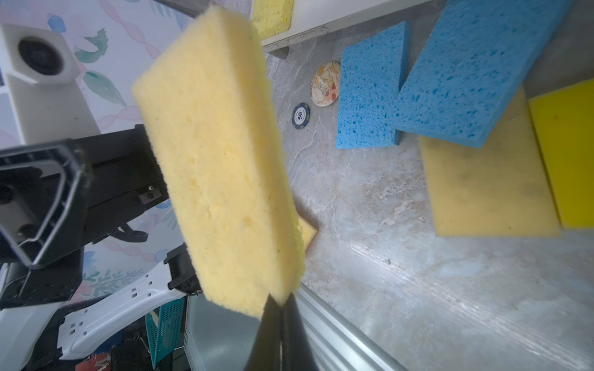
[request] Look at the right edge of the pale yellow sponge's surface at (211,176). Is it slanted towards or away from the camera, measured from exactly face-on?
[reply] Towards
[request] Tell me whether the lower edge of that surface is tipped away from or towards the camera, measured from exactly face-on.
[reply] Away
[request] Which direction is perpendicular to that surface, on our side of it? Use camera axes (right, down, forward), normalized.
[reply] [-0.49, 0.29, -0.82]
